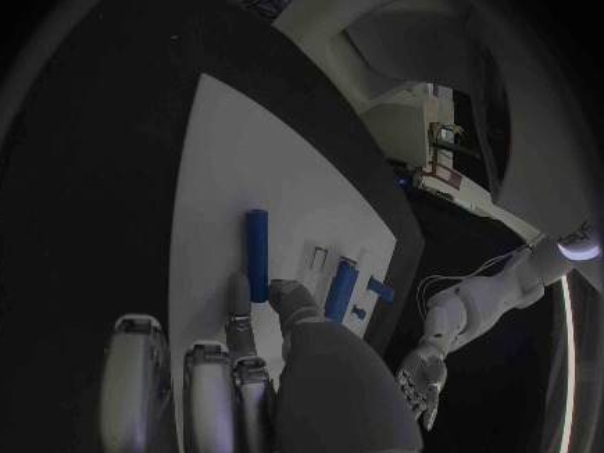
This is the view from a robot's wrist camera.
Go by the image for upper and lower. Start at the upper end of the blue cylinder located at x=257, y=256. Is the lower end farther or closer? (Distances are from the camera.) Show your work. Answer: Ends: lower x=259, y=302; upper x=256, y=209
Axis, upper to lower (right, down, forward): (-0.08, 0.96, 0.27)
Result: Farther.
